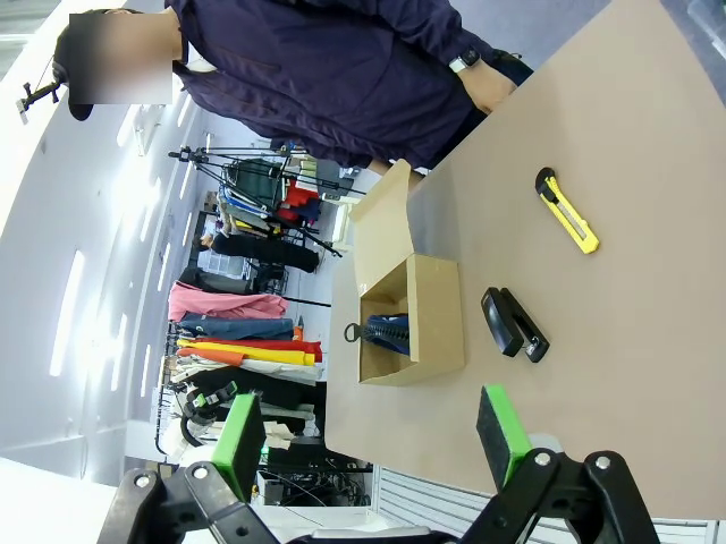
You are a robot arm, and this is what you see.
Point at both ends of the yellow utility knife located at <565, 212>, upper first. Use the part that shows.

<535, 174> and <594, 250>

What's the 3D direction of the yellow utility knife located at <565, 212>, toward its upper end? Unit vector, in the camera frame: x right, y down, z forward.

[-0.17, -0.72, 0.68]

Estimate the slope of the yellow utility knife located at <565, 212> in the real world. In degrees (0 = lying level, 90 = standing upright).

2°

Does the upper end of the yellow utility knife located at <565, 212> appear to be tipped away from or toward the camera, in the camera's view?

away

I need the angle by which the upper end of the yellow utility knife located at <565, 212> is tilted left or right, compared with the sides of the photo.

left by 38°

